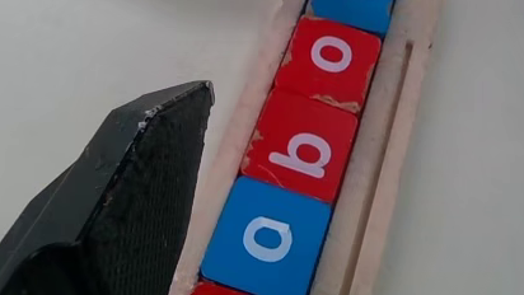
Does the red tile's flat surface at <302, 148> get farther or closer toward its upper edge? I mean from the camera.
Farther.

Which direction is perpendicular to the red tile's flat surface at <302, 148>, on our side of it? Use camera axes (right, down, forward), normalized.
(0.01, -0.28, -0.96)

